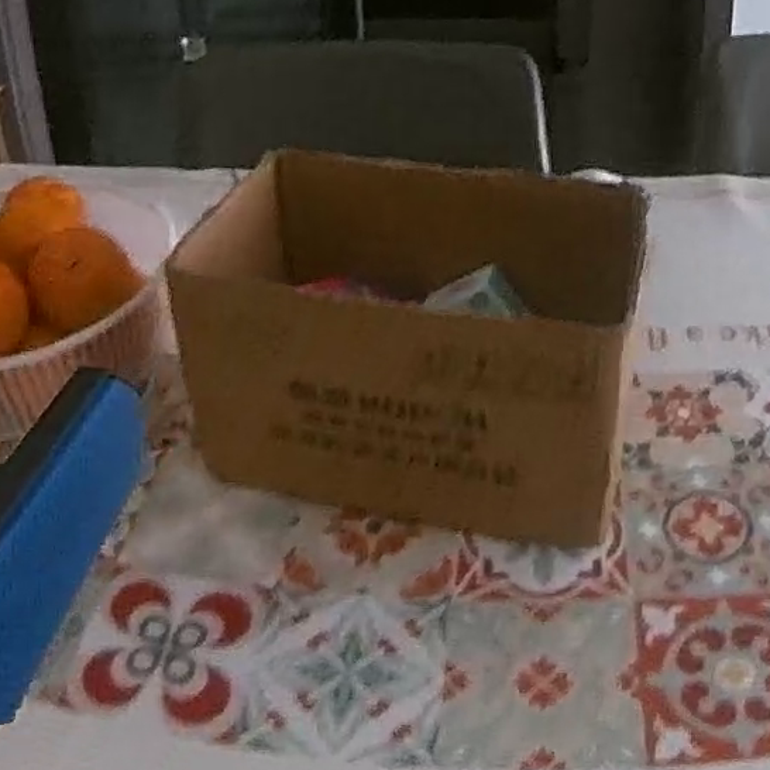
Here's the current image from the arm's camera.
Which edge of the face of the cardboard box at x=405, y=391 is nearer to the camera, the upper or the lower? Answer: The upper edge
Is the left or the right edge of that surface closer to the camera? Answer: The right edge
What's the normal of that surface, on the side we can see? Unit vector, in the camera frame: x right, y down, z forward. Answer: [-0.32, 0.63, -0.71]
